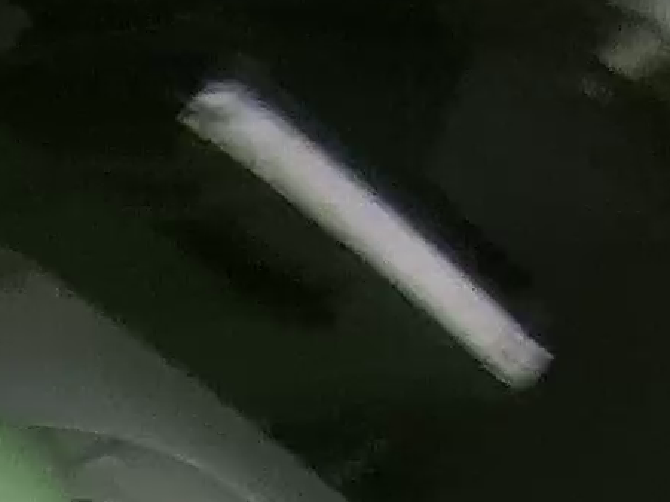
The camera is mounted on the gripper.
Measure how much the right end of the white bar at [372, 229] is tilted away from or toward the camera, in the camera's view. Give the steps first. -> Ends: right [535, 380]; left [198, 91]
Axis, left to right (right, down, forward): (0.74, 0.65, 0.19)
Result: Away by 12°.
